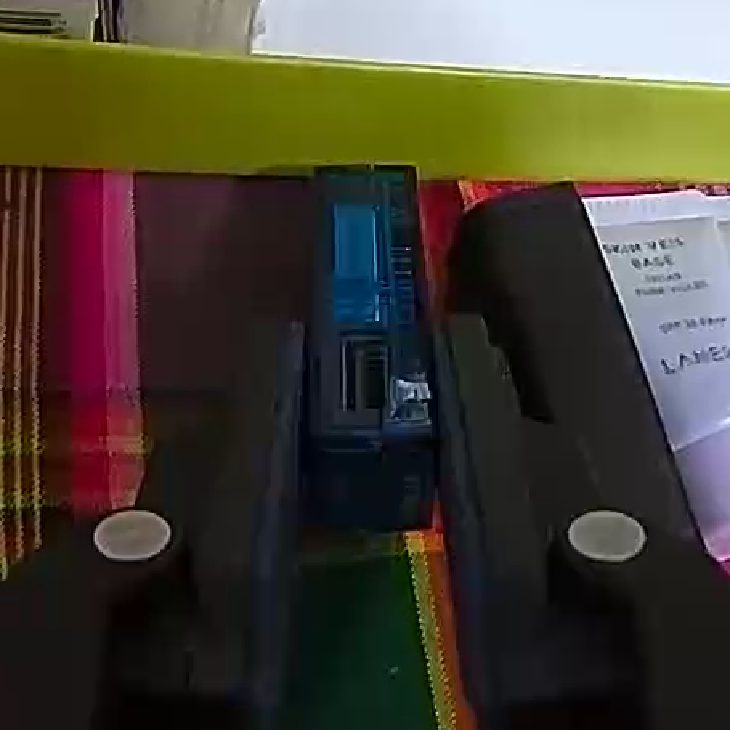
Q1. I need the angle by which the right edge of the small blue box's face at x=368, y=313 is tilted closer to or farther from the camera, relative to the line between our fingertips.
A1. Closer by 5 degrees.

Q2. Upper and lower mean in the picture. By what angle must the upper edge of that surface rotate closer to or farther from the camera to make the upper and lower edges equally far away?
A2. Turn it closer to the camera by 41 degrees.

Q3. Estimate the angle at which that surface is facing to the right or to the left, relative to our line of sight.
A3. Left by 5 degrees.

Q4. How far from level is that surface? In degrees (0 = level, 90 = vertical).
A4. 25 degrees.

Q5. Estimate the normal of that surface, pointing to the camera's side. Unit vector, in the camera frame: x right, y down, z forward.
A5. (-0.07, -0.62, -0.78)

